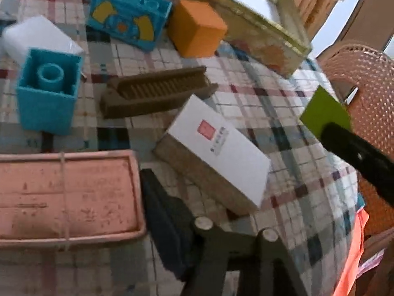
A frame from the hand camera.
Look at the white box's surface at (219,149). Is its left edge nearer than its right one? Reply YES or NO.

YES

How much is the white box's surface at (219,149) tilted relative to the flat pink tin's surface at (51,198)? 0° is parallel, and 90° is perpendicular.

2°.

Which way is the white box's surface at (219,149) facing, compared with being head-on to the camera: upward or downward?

Up.

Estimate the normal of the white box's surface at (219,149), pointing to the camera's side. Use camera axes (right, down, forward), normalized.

(0.49, -0.45, -0.75)

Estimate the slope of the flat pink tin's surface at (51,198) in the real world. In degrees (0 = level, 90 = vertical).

2°.

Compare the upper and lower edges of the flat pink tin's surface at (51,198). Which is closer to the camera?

Lower.

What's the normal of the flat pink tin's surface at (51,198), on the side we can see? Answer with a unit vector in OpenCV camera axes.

(0.49, -0.47, -0.73)

